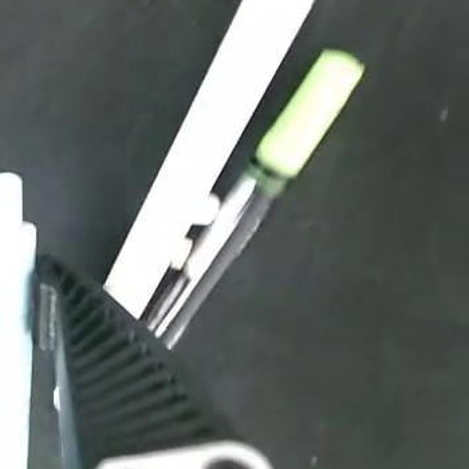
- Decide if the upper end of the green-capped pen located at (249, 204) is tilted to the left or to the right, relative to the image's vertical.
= to the right
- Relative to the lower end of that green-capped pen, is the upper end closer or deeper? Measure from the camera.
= closer
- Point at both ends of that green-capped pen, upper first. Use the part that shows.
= (351, 56) and (156, 338)
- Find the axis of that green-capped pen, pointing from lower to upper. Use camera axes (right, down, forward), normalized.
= x=0.50, y=-0.76, z=-0.42
